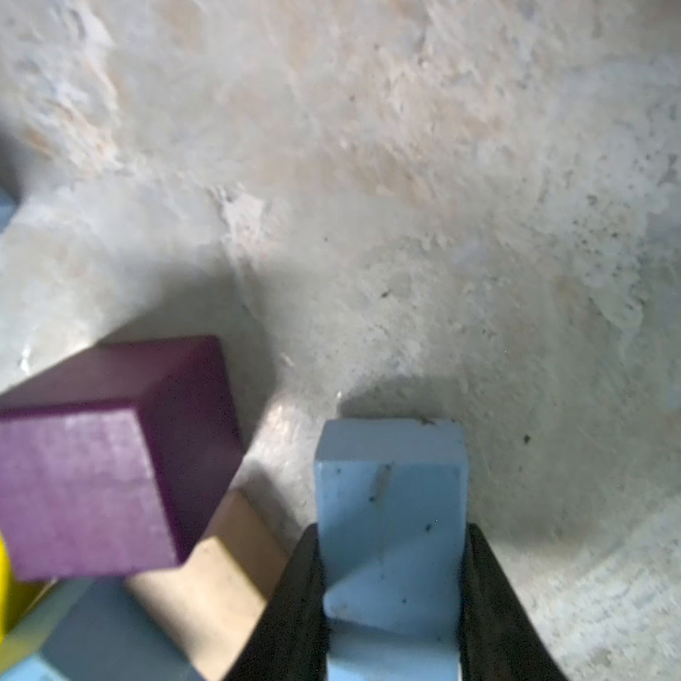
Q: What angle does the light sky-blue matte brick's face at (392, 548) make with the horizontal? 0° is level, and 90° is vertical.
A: 5 deg.
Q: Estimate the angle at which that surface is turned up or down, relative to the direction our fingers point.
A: Up by 15 deg.
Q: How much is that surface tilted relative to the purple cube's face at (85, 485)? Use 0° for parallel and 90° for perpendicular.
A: 5 deg.
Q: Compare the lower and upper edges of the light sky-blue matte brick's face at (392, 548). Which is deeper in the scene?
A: The lower edge.
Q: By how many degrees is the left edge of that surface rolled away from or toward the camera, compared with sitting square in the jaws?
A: 0 deg.
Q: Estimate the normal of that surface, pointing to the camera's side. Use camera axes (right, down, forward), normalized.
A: x=-0.12, y=0.26, z=-0.96
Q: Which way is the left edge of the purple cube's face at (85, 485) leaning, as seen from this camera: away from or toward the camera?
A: Away from the camera.
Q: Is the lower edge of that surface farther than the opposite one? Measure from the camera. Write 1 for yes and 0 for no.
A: 1
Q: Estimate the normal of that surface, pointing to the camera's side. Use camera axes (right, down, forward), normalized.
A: x=-0.11, y=0.33, z=-0.94
